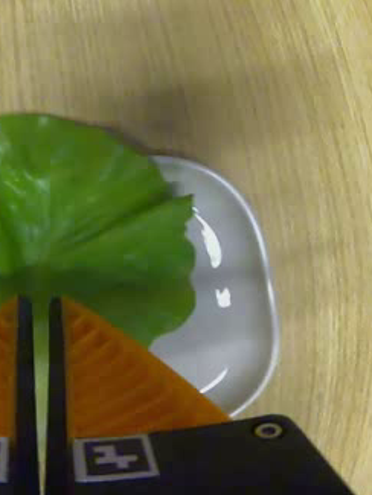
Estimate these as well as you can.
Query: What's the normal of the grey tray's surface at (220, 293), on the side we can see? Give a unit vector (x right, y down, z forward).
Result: x=0.11, y=0.13, z=-0.99
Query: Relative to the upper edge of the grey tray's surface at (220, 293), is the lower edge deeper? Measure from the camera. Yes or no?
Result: yes
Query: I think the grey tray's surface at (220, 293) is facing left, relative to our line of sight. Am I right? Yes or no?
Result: no
